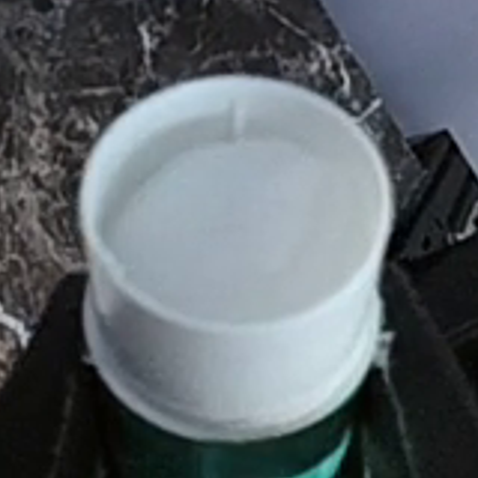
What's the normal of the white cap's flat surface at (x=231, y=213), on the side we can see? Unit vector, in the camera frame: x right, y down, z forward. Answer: (0.06, -0.30, -0.95)
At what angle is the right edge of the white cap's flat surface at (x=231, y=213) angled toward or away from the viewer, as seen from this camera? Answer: Away by 3 deg
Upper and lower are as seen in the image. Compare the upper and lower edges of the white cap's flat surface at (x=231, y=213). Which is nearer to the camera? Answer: Lower
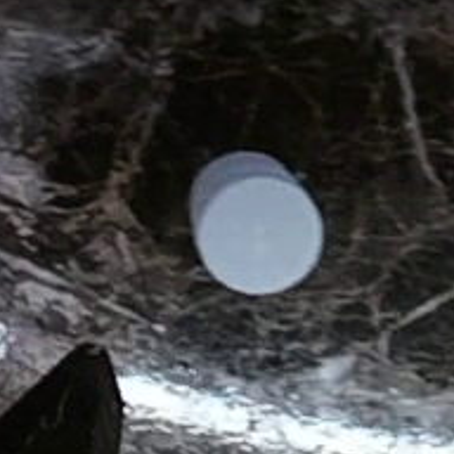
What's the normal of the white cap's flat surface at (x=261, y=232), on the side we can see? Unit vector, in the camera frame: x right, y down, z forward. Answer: (0.08, 0.25, -0.97)
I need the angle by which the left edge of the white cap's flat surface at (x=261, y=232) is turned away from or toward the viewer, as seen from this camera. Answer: Toward by 7 deg
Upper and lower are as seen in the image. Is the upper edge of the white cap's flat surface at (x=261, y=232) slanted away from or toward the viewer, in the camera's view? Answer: Toward
